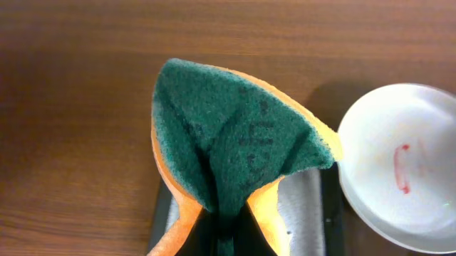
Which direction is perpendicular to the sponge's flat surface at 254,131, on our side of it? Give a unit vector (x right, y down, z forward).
[-0.07, -0.03, -1.00]

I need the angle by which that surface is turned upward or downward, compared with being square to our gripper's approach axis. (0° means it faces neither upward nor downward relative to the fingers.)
28° upward.

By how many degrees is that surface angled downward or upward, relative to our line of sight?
1° upward.

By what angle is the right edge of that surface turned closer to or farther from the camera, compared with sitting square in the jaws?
4° closer to the camera.

